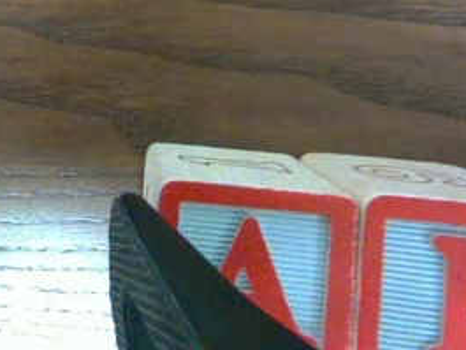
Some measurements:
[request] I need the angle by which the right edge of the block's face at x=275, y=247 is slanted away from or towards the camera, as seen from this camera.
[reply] 17 deg away
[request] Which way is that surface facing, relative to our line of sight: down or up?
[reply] down
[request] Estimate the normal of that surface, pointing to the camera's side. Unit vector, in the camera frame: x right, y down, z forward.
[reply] (0.23, 0.22, -0.95)
